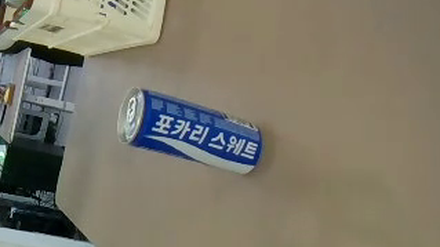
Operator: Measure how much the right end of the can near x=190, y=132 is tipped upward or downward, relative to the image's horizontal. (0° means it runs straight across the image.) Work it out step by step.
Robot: Ends: right x=260, y=156; left x=120, y=111
Result: 18 degrees down
